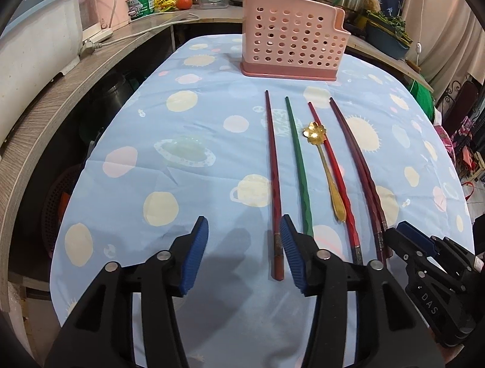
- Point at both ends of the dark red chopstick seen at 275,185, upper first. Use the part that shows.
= 266,90 and 277,281
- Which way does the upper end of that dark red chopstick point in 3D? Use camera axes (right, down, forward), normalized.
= (0.03, -0.88, 0.47)
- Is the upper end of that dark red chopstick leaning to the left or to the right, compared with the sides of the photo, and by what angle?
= left by 3°
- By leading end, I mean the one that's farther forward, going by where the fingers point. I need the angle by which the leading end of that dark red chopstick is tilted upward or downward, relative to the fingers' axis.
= up by 42°
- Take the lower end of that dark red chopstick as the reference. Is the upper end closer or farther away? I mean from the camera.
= farther away
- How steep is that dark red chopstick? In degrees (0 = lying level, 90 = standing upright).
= 0°
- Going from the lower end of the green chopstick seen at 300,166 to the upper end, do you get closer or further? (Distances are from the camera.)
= further
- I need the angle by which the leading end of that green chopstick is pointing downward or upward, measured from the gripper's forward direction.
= up by 43°
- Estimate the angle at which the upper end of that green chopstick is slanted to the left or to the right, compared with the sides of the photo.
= left by 9°
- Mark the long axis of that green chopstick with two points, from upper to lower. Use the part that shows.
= 286,96 and 308,236
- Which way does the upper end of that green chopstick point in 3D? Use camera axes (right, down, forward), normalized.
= (0.03, -0.88, 0.47)
